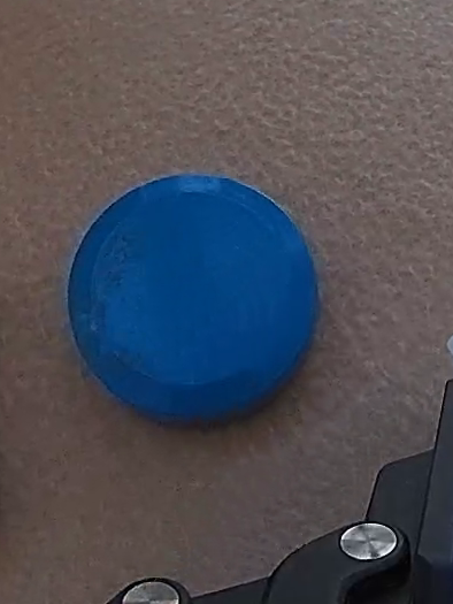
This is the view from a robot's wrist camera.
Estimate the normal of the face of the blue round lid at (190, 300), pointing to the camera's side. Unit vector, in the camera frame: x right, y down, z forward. (-0.05, -0.35, -0.94)
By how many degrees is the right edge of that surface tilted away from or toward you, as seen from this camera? 6 deg toward me
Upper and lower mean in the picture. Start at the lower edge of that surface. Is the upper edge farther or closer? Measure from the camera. farther
